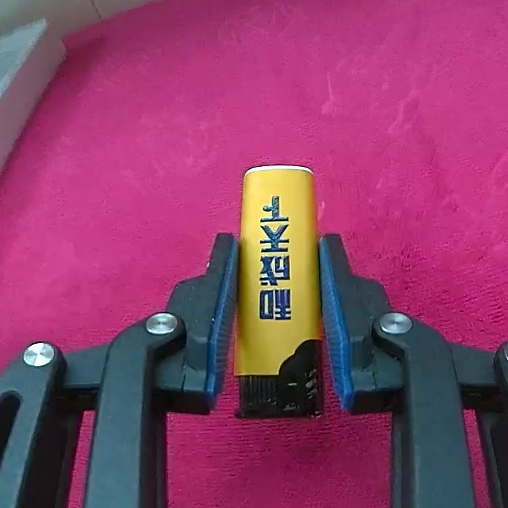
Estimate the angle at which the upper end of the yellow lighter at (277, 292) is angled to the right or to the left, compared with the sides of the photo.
Left by 1 degree.
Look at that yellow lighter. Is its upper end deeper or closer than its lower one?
Deeper.
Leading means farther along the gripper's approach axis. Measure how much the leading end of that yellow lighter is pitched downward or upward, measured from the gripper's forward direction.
Up by 39 degrees.
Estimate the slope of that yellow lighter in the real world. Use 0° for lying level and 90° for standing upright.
7 degrees.
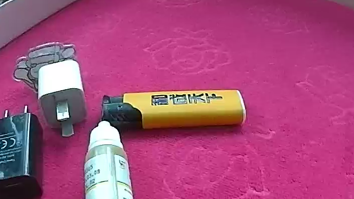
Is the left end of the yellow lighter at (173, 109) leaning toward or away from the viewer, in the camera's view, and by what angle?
Toward by 3 degrees.
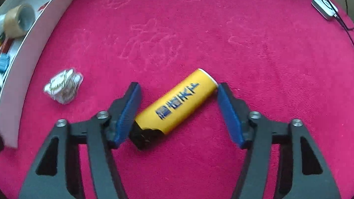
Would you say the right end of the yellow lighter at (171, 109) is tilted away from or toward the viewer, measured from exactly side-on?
Away.
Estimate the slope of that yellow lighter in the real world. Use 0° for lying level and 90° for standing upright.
1 degree.
